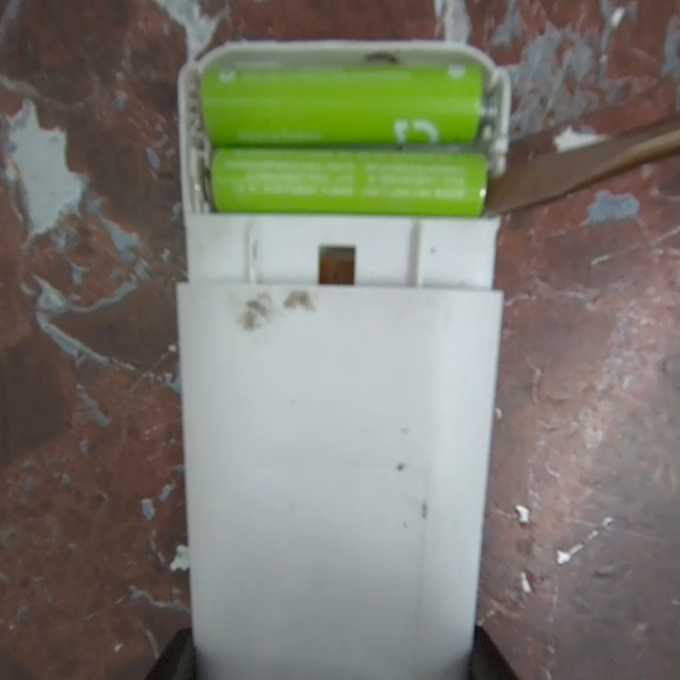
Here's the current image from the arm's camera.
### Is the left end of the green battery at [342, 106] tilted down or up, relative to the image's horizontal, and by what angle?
1 deg down.

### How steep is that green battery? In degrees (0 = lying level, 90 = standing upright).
0 deg.

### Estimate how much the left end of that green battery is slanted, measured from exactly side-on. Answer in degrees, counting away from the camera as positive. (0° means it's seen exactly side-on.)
4

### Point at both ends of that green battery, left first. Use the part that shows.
[202, 110] and [484, 103]

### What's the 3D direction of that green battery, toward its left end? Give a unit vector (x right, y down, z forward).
(-1.00, -0.01, 0.06)

